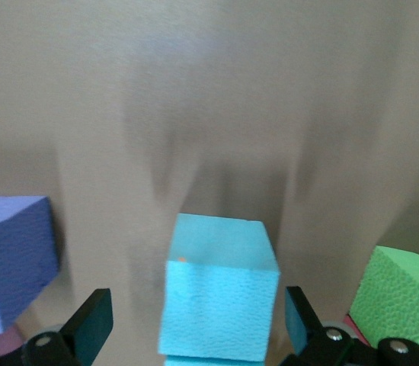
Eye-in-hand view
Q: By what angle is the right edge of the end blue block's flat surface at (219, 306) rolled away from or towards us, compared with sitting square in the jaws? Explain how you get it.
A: Normal (right, down, forward): (-0.02, 0.24, -0.97)
Line between the fingertips: (1.00, -0.01, -0.02)
Result: 0°
